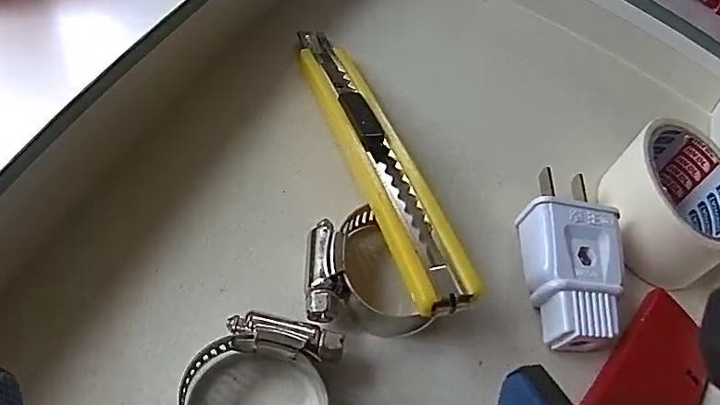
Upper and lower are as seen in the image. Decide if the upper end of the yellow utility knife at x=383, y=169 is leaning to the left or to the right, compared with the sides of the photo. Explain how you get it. Ends: upper x=301, y=31; lower x=458, y=309
Result: left
